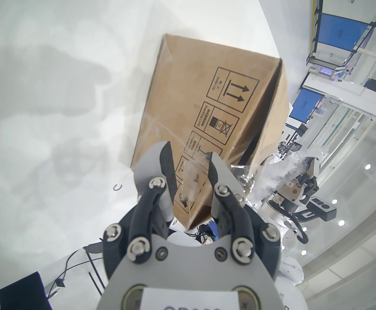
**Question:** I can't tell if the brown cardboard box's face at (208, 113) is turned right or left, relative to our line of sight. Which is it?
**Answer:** Left.

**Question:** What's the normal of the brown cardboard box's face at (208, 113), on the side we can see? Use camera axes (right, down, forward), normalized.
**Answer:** x=-0.60, y=0.13, z=-0.79

